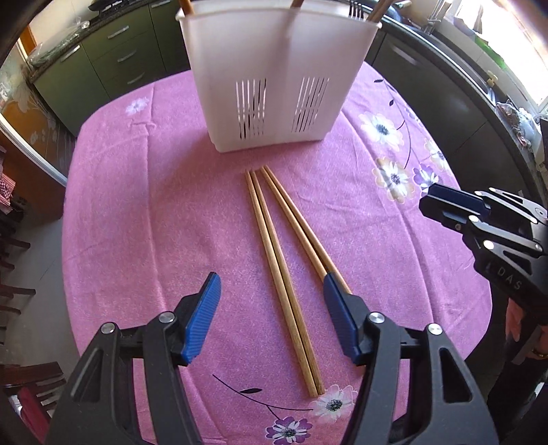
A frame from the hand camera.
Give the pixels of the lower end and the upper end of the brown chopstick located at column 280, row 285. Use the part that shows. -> column 314, row 397 and column 246, row 171
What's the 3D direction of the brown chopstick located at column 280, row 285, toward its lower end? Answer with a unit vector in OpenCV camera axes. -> (0.28, 0.92, -0.27)
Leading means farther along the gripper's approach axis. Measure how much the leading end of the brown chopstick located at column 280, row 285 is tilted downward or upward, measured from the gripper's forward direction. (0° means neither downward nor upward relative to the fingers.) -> up by 59 degrees
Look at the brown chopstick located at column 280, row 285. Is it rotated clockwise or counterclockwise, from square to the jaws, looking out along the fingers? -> CCW
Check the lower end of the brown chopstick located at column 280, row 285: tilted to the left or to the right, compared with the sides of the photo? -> right
